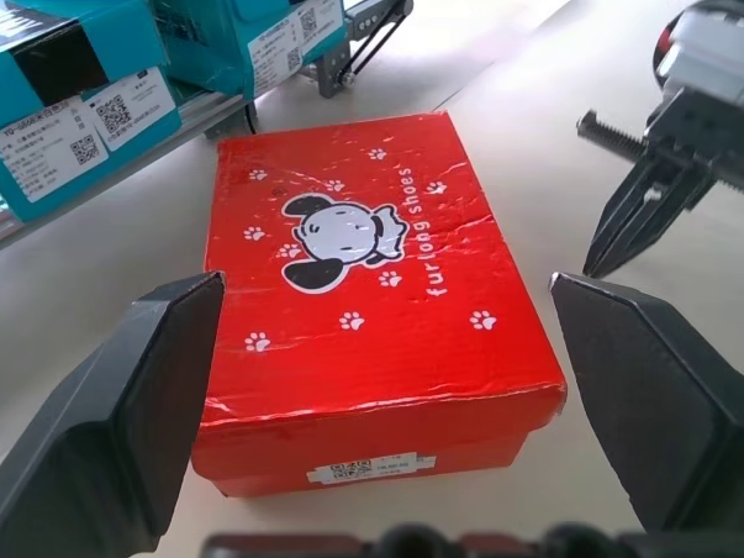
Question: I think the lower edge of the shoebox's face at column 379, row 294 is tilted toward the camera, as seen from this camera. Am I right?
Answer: Yes

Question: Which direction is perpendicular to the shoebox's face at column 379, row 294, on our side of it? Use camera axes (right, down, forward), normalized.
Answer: [-0.04, -0.64, -0.77]

